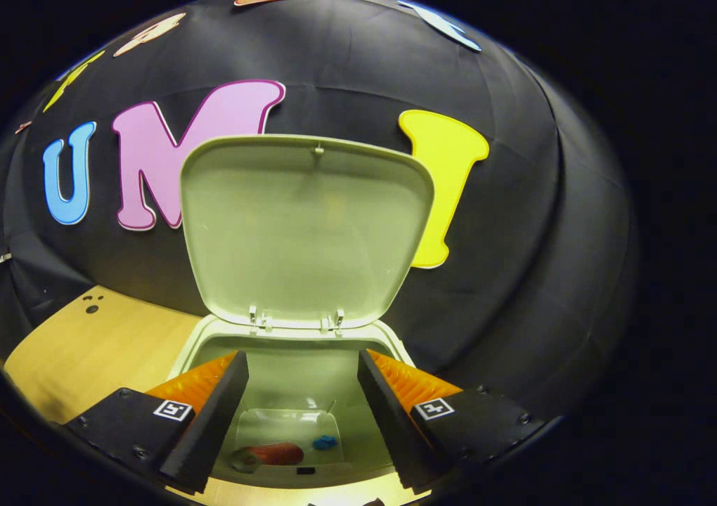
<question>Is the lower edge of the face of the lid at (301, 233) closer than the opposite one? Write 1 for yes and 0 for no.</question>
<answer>0</answer>
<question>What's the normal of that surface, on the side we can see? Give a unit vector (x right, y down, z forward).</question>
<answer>[0.24, 0.53, -0.81]</answer>
